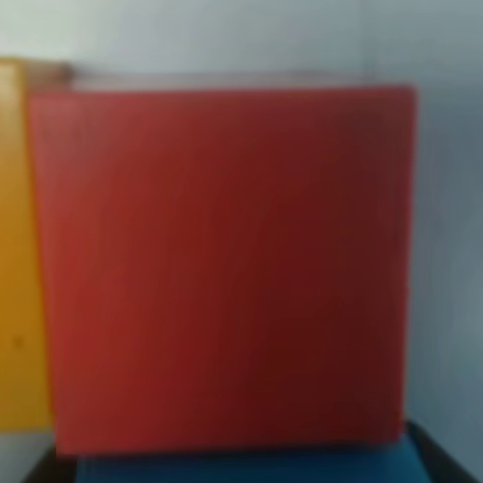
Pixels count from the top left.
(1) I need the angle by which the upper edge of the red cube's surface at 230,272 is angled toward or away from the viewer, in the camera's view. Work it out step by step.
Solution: Normal (right, down, forward): x=0.12, y=0.23, z=-0.96
Result: Toward the viewer by 16 degrees
